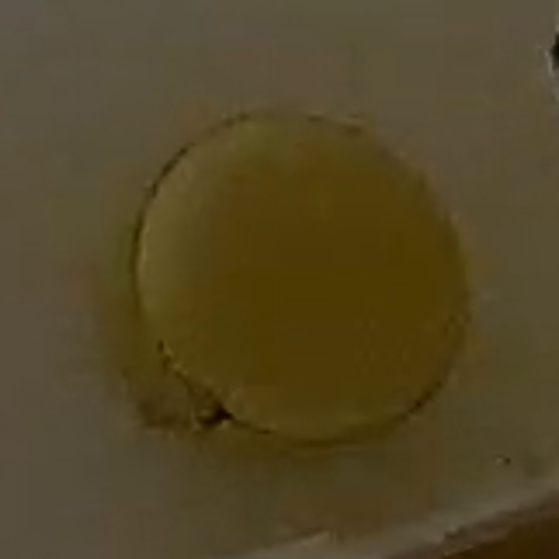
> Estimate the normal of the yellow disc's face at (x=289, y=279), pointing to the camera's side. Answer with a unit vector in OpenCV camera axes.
[0.44, -0.31, -0.84]
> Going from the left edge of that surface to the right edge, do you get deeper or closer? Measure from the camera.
Deeper
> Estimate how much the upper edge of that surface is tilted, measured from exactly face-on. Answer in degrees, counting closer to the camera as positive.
-20
